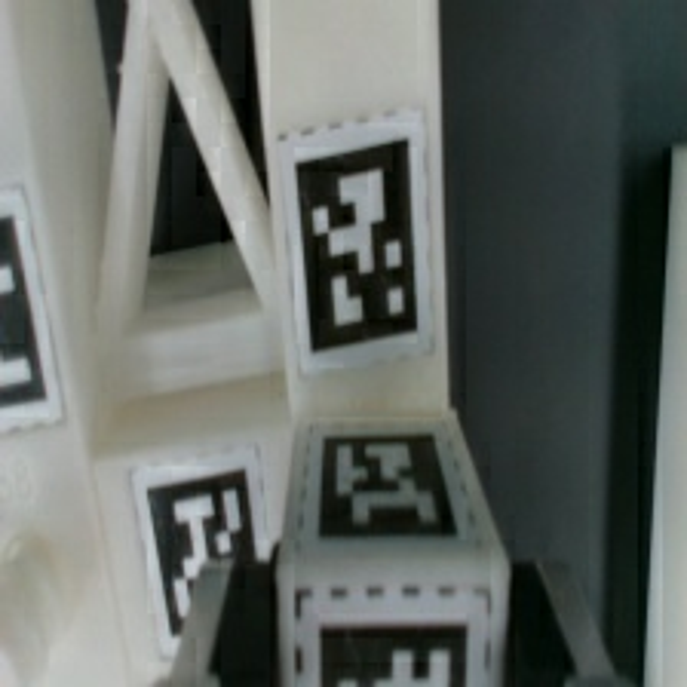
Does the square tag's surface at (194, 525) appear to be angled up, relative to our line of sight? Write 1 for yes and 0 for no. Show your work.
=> Normal (right, down, forward): (0.01, 0.27, -0.96)
Result: 0
